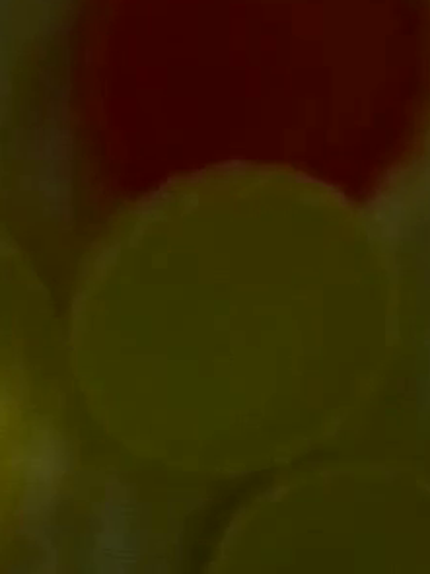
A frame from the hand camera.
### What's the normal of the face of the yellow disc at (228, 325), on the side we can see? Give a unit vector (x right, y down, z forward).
x=0.18, y=0.29, z=-0.94

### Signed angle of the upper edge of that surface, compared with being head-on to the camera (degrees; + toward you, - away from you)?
19

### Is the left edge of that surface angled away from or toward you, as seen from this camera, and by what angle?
11° toward

